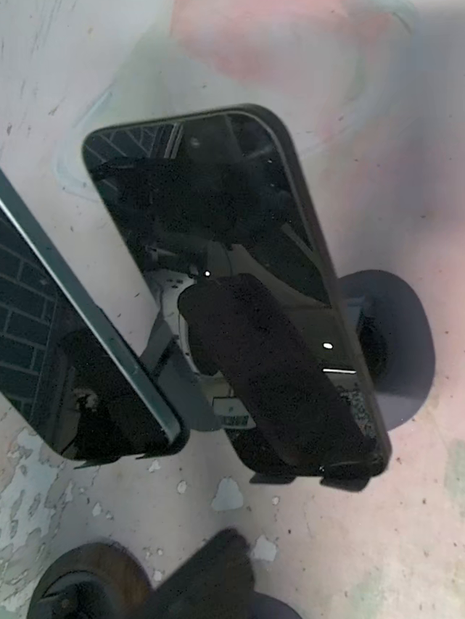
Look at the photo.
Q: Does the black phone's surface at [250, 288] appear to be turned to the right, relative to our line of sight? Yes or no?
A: No.
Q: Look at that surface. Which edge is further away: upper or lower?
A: Lower.
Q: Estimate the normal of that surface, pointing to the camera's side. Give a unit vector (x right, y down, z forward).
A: (-0.53, 0.53, -0.66)
